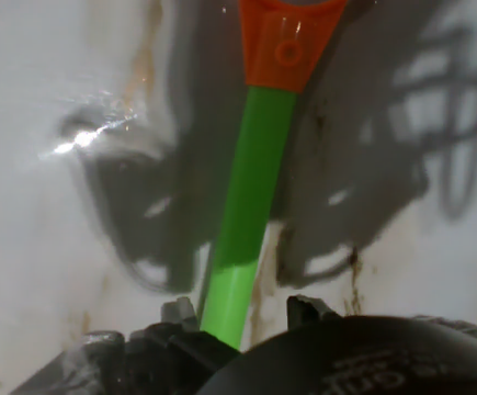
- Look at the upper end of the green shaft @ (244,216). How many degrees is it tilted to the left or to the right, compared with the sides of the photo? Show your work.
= Ends: upper (270,88); lower (219,343)
Result: right by 11 deg
